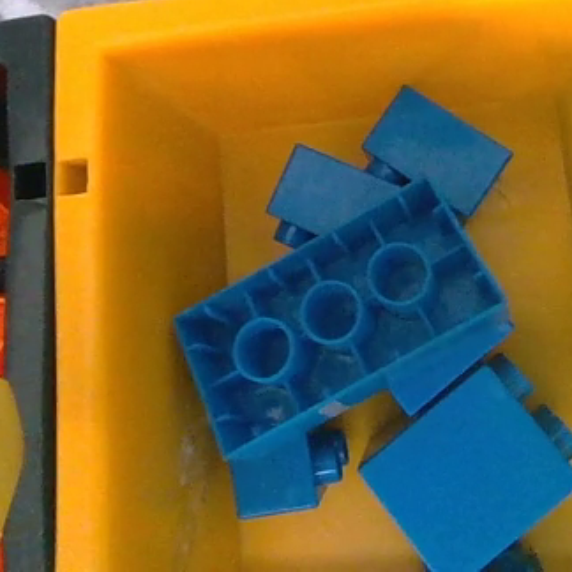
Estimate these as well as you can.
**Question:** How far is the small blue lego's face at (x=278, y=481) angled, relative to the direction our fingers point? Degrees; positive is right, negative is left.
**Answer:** -10

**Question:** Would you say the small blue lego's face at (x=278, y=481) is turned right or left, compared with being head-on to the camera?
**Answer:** left

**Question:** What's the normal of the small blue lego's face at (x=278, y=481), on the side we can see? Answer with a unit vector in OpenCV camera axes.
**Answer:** x=-0.18, y=0.01, z=-0.98

